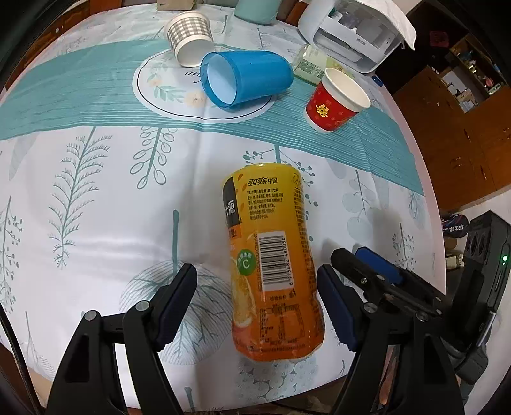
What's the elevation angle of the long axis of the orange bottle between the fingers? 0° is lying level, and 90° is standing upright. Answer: 3 degrees
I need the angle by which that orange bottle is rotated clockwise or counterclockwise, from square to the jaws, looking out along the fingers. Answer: Counterclockwise by 8 degrees
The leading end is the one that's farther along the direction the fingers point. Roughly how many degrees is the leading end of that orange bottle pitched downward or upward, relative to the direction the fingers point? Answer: Upward by 57 degrees
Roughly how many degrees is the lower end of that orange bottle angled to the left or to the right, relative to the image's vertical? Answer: To the right by 7 degrees
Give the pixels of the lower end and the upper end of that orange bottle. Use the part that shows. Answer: (x=282, y=360) and (x=257, y=164)
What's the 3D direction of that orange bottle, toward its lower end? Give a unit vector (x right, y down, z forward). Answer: [0.11, 0.93, -0.34]
